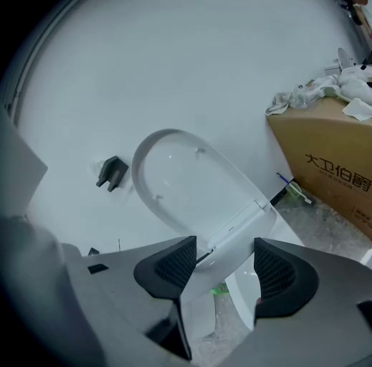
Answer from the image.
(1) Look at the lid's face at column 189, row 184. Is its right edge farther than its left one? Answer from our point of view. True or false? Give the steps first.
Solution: Normal (right, down, forward): x=-0.19, y=0.33, z=-0.93
Result: False
